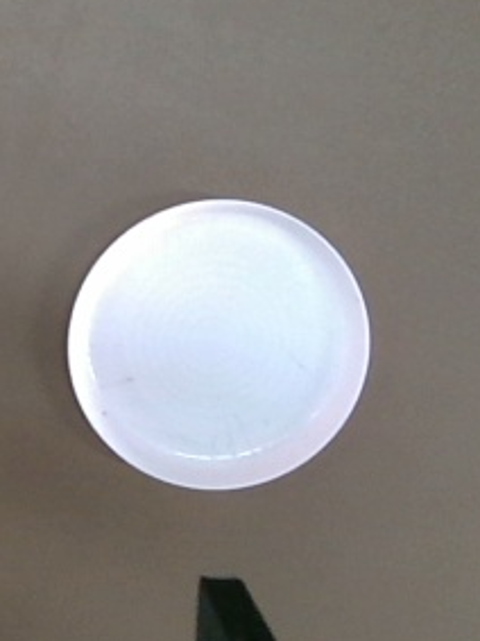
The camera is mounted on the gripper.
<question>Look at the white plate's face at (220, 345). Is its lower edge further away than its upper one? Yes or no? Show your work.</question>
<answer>Normal (right, down, forward): (0.18, 0.21, -0.96)
Result: yes</answer>
